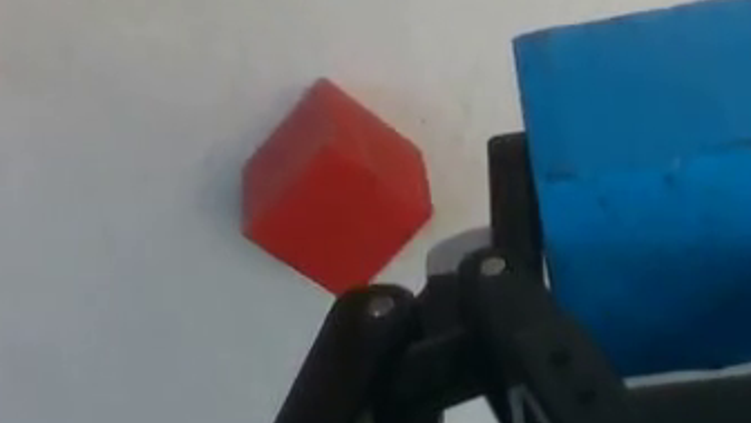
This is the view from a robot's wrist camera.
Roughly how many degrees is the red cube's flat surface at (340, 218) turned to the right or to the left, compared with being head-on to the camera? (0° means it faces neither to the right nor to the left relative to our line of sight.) 3° right
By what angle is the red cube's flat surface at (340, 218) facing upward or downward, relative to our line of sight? 31° down
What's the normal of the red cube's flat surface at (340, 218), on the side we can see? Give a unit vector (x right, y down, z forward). x=0.07, y=0.51, z=-0.86
